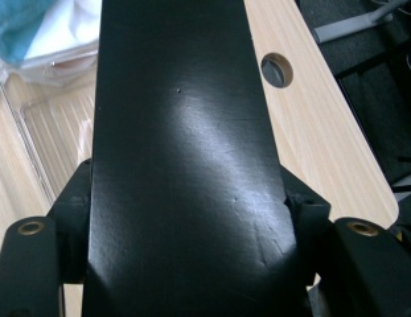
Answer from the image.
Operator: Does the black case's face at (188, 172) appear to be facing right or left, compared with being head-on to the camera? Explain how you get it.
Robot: Normal (right, down, forward): (0.18, -0.37, -0.91)
Result: Right
